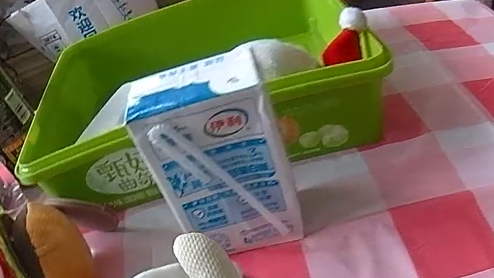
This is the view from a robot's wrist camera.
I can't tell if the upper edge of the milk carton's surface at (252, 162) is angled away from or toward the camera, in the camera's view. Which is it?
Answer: Toward
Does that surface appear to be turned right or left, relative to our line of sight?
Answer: Right
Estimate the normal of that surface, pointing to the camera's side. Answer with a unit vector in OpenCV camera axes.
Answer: [0.11, 0.58, -0.81]
